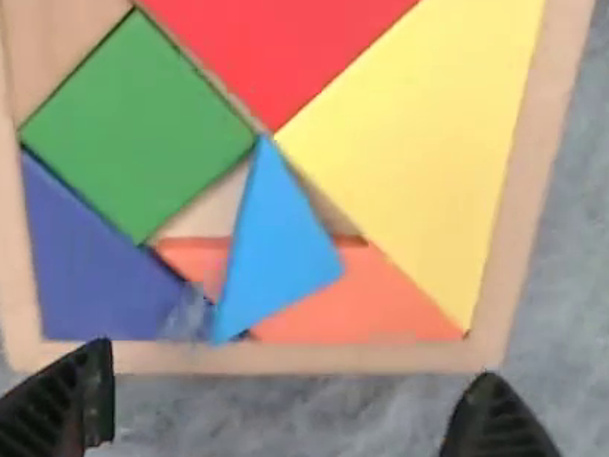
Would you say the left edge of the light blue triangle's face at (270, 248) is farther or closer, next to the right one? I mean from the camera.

closer

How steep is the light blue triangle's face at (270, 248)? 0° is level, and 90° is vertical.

1°

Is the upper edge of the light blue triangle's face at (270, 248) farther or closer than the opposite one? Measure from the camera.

closer

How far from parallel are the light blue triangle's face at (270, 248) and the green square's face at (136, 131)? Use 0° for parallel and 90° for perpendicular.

2°

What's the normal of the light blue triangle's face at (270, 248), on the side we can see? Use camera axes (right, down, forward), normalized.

(0.18, 0.42, -0.89)

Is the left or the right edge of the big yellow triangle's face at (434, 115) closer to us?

the left edge

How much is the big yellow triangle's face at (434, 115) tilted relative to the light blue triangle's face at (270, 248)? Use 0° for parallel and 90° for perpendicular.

0°

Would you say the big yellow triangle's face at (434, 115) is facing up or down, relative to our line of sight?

down

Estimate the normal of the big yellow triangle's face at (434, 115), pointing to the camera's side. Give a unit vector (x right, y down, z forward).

(0.18, 0.42, -0.89)

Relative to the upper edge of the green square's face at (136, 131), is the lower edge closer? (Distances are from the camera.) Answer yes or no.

no

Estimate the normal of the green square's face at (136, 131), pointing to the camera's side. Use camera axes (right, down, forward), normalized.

(0.15, 0.42, -0.89)

